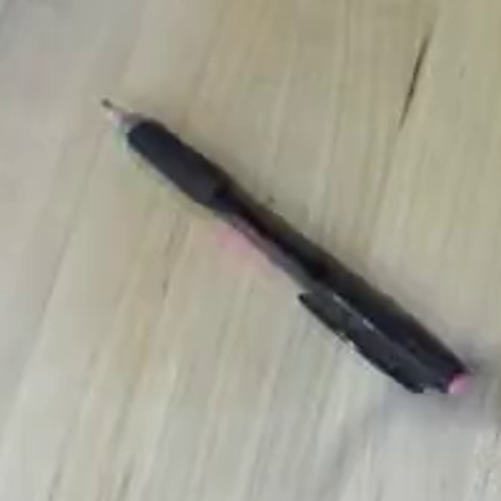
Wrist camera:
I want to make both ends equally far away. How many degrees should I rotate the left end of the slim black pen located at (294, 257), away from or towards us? Turn it 28 degrees towards us
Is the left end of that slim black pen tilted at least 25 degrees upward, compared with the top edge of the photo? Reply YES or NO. YES
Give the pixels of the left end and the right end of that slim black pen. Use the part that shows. (105, 100) and (458, 394)
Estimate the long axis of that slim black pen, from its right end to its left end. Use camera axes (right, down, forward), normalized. (-0.64, -0.60, 0.48)
